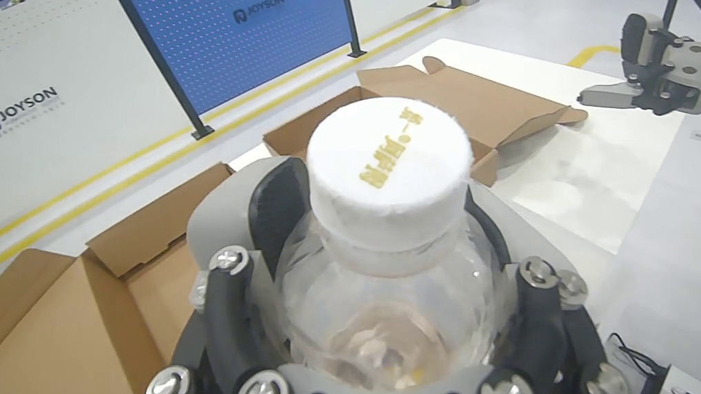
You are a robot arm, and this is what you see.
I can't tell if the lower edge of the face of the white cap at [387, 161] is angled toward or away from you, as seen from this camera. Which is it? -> toward
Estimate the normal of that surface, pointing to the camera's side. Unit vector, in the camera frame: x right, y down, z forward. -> (-0.08, -0.57, -0.82)
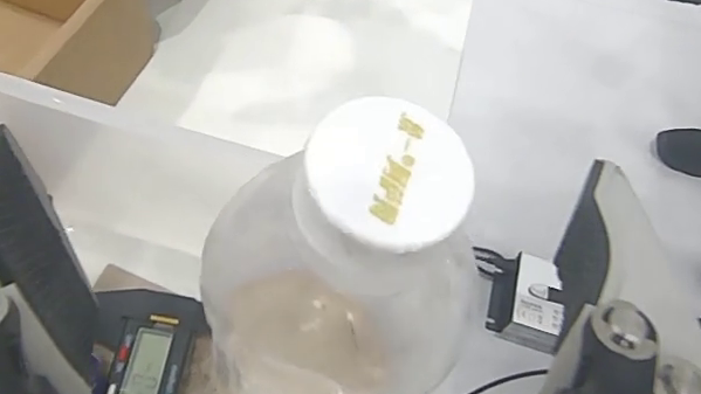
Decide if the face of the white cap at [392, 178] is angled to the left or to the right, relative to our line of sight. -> right
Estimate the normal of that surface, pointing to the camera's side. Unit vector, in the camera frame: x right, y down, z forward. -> (0.15, -0.45, -0.88)
